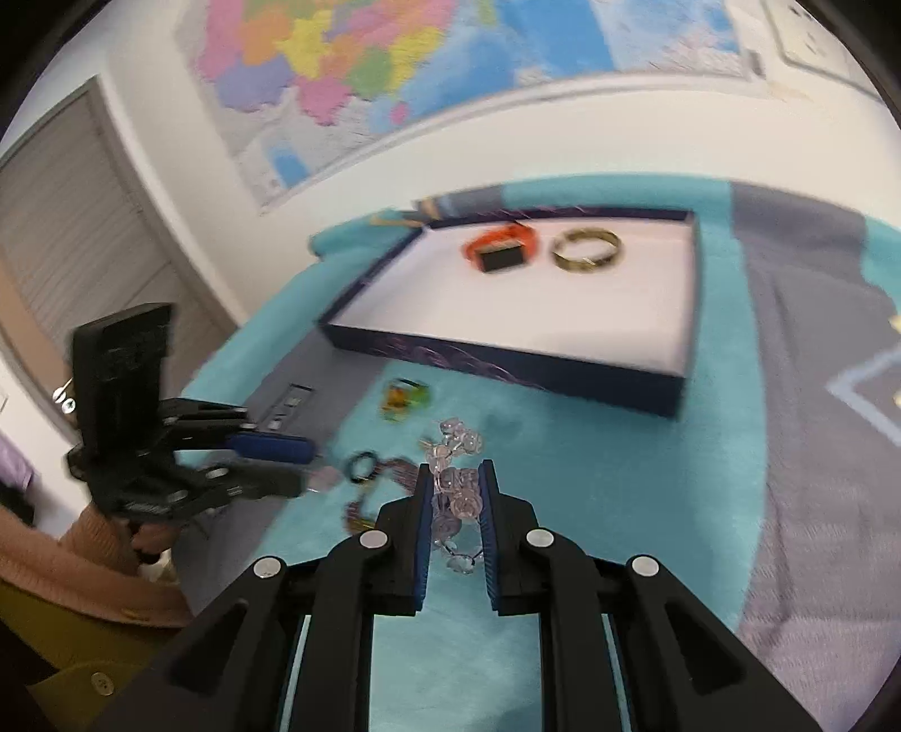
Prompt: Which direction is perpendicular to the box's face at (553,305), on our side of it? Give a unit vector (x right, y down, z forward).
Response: [-0.37, -0.67, -0.64]

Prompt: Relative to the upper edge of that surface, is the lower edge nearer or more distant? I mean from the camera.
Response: nearer

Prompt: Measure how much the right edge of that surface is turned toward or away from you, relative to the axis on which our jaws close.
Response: 22° toward

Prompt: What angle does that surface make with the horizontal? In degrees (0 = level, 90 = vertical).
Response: 2°

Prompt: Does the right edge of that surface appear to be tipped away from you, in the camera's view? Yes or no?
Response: no

